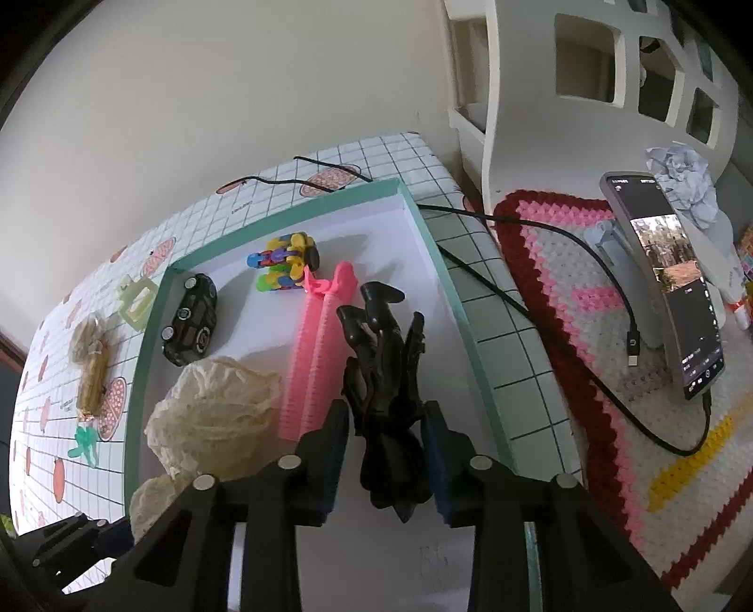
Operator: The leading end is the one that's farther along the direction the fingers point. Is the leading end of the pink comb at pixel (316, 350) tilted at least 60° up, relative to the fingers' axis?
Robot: No.
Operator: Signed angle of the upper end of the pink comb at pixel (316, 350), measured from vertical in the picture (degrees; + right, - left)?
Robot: 10
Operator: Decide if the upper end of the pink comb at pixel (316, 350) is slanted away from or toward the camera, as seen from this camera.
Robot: Away.
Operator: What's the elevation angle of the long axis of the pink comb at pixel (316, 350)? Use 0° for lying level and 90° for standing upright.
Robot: 2°.
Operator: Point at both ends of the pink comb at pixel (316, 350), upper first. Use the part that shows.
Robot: (335, 258) and (302, 443)
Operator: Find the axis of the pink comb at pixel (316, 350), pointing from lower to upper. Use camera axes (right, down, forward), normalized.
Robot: [0.08, -0.83, 0.55]
